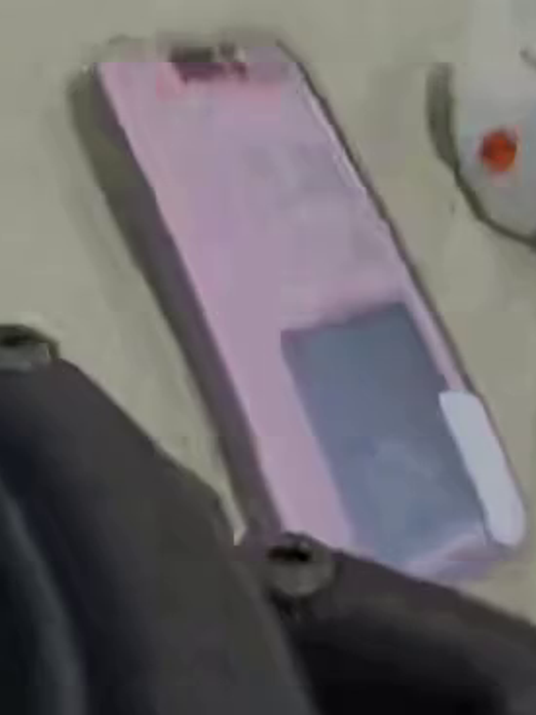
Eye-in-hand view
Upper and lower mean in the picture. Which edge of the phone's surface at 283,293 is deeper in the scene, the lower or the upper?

Upper.

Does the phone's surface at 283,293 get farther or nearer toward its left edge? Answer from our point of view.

Nearer.

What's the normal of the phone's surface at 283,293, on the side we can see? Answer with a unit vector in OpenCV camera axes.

(0.58, -0.41, -0.70)

